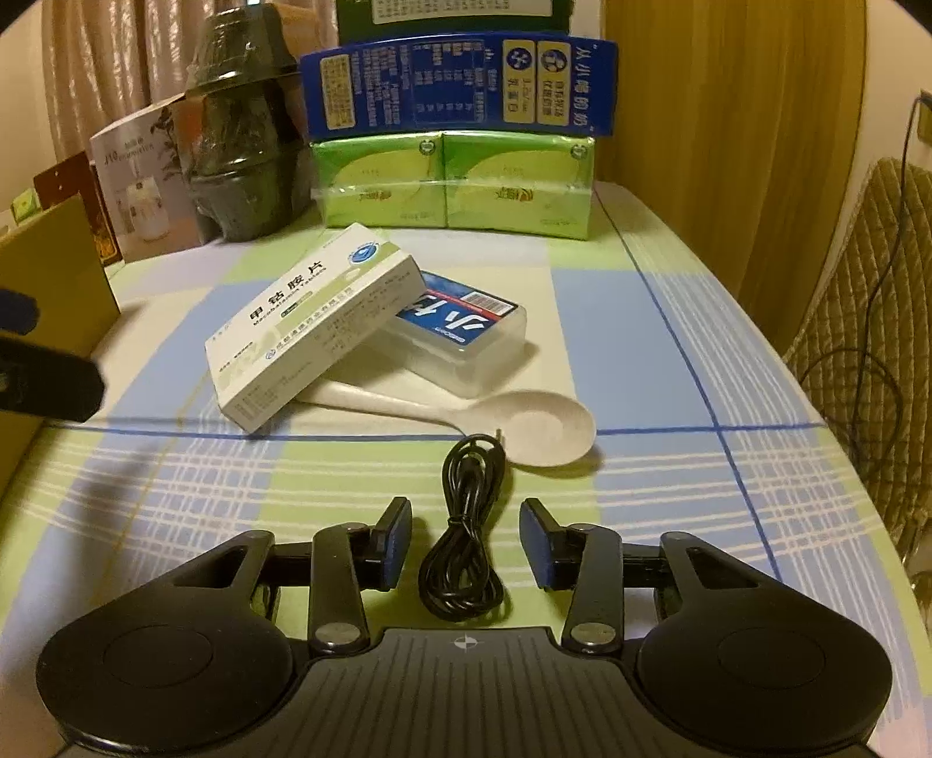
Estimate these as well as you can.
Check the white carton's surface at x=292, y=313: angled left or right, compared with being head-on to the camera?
Left

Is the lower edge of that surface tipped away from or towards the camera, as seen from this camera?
Towards

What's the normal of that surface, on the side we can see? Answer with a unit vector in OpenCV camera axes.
(-0.29, -0.58, -0.76)

